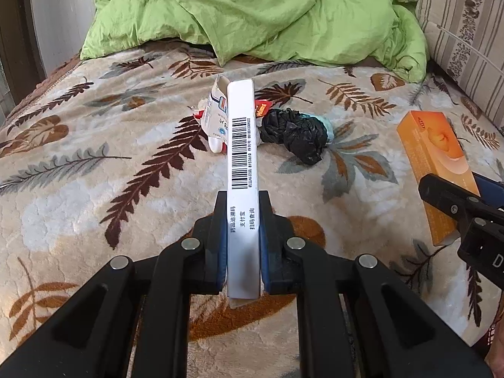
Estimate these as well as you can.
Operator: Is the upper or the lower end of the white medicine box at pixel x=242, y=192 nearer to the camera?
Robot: Lower
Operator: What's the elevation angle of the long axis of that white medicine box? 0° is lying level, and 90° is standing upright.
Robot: 28 degrees
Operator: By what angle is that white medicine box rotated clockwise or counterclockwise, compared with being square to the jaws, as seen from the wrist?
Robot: CCW by 1 degree
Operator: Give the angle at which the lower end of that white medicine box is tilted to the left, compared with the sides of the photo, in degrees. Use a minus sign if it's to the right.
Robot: -1
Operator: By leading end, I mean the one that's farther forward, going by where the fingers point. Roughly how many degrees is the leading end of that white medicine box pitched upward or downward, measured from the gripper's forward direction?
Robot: Up by 49 degrees
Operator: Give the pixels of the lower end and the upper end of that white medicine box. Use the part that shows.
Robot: x=244, y=305 and x=241, y=79
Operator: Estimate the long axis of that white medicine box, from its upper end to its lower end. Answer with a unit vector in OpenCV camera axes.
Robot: [0.02, 0.98, -0.22]
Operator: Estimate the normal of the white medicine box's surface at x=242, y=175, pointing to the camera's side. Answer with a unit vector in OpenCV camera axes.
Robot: [-0.14, -0.22, -0.97]
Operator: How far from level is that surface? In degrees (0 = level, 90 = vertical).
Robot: 30 degrees
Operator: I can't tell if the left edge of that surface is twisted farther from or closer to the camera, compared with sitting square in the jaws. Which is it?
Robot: Farther
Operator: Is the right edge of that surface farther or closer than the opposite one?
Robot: Closer
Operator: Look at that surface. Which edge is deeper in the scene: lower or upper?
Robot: Upper
